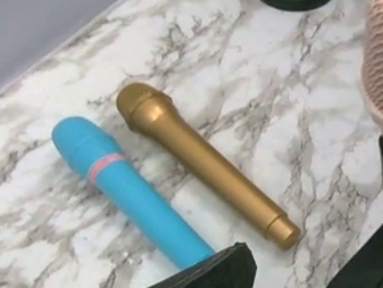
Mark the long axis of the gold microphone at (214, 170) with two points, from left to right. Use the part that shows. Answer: (122, 89) and (297, 241)
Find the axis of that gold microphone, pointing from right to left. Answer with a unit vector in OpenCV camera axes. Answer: x=-0.61, y=-0.57, z=0.56
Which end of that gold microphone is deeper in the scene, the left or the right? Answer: the left end
